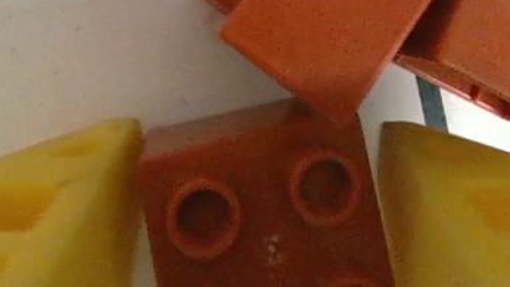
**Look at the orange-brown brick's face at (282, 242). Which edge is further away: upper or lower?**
Lower.

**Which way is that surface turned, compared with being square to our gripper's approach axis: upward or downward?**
Up.

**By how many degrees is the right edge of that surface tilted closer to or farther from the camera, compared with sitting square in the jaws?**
4 deg farther.

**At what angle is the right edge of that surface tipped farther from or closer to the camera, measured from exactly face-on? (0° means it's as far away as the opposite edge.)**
6 deg farther.

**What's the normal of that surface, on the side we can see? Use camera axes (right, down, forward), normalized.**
(0.06, 0.14, -0.99)

